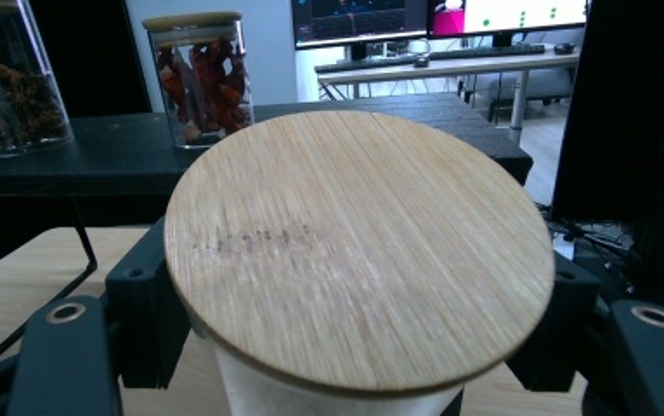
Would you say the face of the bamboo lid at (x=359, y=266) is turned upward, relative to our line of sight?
yes
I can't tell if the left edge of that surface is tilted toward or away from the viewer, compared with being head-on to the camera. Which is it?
toward the viewer
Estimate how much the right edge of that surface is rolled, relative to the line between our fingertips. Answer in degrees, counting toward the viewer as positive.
0
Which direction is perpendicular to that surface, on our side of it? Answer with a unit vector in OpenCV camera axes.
x=0.07, y=-0.74, z=-0.67
